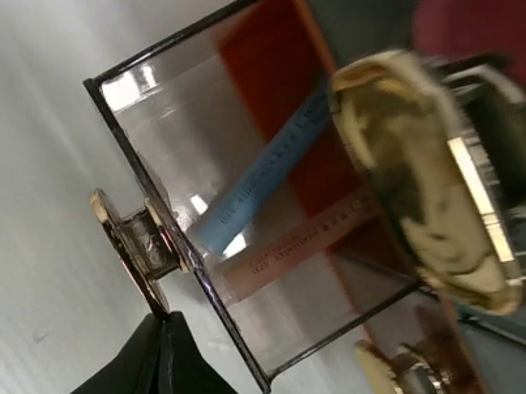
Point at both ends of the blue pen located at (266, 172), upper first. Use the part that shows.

(334, 91) and (203, 247)

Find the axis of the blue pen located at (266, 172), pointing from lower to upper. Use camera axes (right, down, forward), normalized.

x=0.63, y=-0.73, z=-0.26

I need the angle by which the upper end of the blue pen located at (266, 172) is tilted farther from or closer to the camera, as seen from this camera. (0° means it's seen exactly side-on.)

13° closer to the camera

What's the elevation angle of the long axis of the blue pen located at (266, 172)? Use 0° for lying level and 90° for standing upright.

22°

